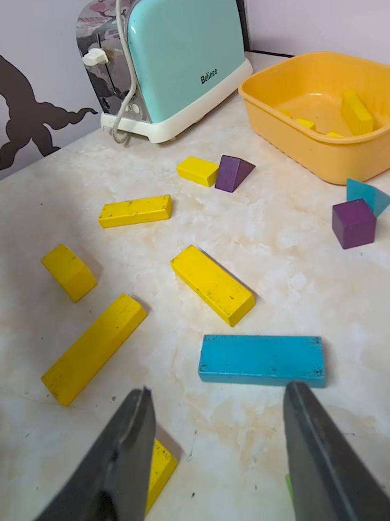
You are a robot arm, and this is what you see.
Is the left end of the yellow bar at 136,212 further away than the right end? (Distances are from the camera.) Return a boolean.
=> True
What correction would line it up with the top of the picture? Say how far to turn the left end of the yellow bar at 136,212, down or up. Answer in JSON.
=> {"turn": "up", "degrees": 7}
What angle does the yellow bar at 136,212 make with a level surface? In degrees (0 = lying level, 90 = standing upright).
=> 1°.
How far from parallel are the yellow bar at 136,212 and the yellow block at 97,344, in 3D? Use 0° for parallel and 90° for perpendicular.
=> 56°.
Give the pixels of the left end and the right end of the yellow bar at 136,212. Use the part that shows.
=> 98,216 and 173,207
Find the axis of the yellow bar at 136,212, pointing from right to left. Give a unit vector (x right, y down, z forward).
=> (-0.96, 0.08, 0.26)
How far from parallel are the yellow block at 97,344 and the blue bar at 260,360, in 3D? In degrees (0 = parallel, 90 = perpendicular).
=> 58°.
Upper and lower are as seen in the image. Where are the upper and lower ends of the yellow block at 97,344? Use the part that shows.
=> 136,301 and 51,394
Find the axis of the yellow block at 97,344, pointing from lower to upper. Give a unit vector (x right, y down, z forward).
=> (0.62, -0.68, 0.39)
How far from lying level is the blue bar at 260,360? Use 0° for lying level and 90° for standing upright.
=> 1°.
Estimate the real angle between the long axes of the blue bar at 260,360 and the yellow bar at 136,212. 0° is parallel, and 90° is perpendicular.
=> 2°.
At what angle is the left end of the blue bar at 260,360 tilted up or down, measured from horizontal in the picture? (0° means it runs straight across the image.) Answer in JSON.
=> {"direction": "down", "degrees": 1}
